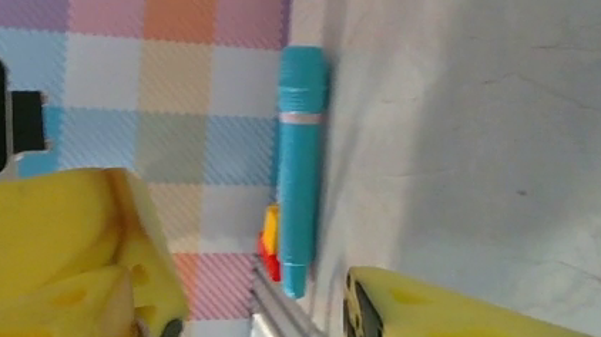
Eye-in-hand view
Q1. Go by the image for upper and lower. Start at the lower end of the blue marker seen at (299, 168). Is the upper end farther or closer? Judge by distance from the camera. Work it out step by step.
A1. Ends: upper (305, 46); lower (293, 297)
Axis, lower to upper (right, down, forward): [0.06, -0.97, -0.23]
Result: Closer

